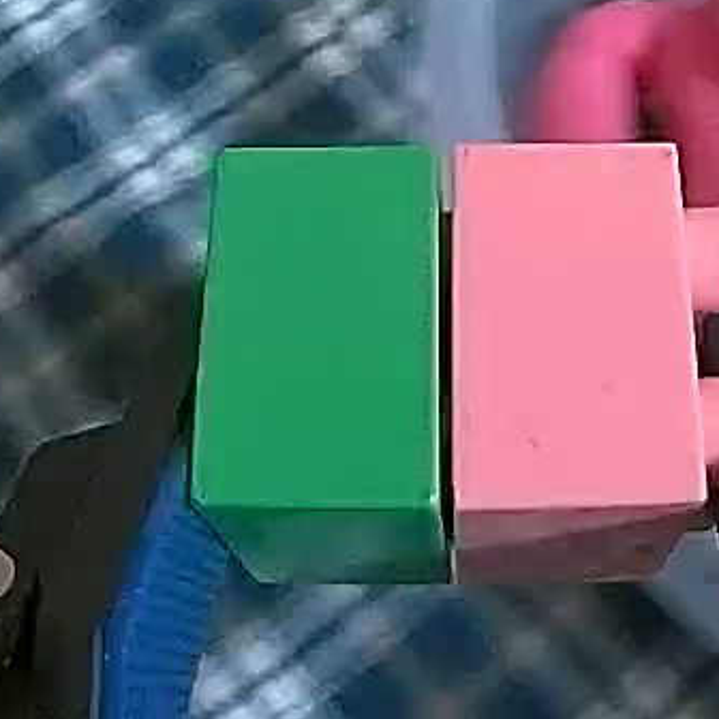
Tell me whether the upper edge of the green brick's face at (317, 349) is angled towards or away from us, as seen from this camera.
away
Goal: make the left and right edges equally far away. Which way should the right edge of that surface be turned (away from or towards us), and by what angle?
turn it 6° away from us
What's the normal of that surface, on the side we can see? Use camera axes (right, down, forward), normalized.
[-0.07, -0.35, -0.93]
